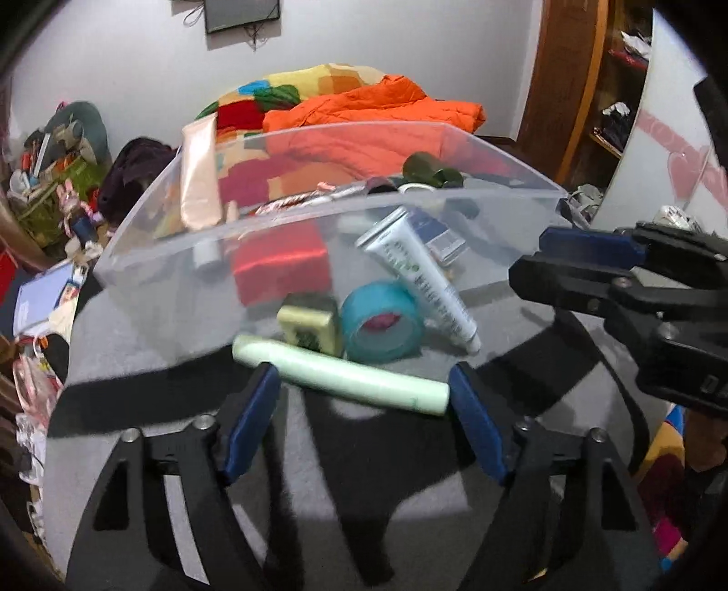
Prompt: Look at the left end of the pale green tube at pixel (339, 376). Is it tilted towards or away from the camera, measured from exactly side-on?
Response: Away from the camera.

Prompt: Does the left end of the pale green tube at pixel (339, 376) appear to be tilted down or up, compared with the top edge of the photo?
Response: Up.

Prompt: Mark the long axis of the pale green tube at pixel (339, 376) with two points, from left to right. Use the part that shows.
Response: (233, 341) and (447, 403)

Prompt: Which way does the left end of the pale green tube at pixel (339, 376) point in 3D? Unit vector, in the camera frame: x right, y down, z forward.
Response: (-0.96, -0.22, 0.18)

